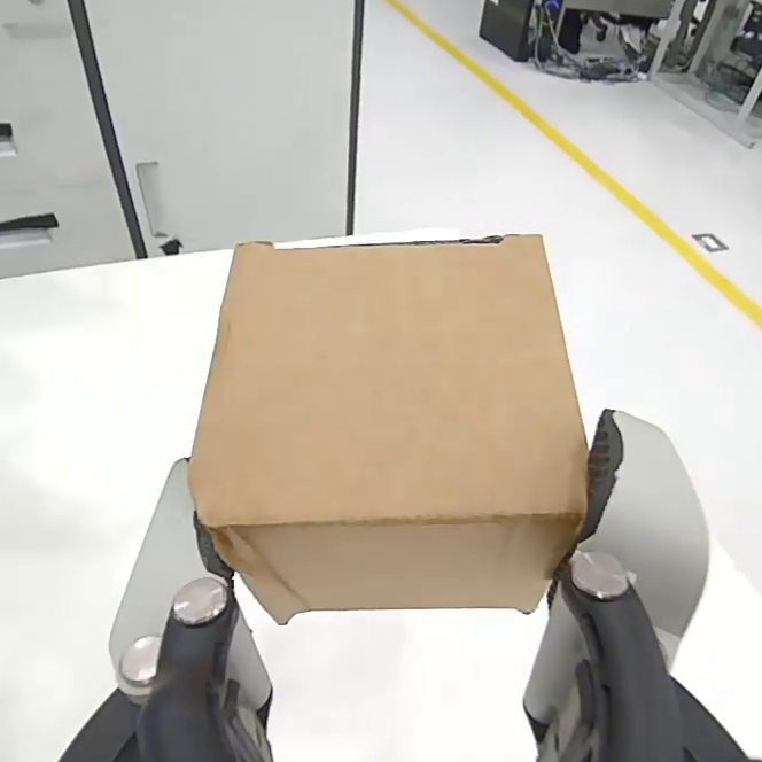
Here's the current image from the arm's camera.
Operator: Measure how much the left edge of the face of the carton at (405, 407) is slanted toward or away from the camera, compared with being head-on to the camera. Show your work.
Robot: Normal (right, down, forward): [-0.10, -0.55, -0.83]
Result: Away by 4 deg
